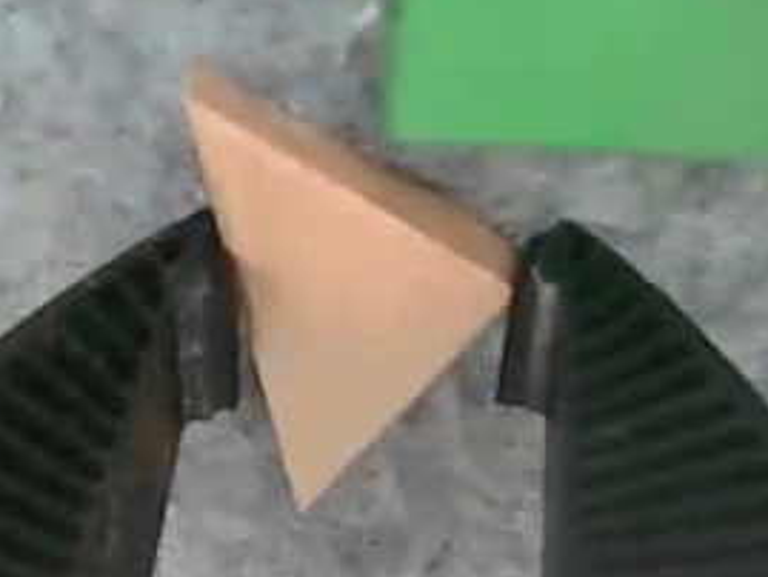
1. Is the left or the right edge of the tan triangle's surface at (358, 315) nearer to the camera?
Right
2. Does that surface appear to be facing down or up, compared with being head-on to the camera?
Down
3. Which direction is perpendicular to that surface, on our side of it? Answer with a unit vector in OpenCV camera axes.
[-0.13, 0.53, -0.84]
